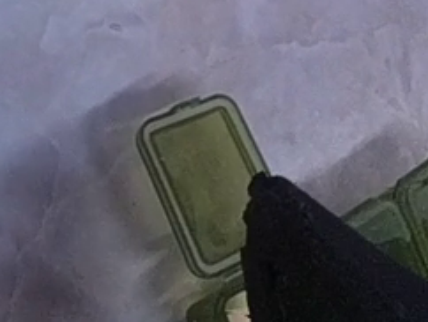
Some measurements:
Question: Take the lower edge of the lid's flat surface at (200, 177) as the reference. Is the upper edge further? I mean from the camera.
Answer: yes

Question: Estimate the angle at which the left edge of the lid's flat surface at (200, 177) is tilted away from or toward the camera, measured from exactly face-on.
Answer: 25 degrees toward

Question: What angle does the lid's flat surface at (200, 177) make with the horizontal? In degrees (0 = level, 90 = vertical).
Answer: 1 degree

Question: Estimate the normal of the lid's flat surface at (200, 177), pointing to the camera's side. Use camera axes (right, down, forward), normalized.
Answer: x=0.43, y=-0.28, z=-0.86

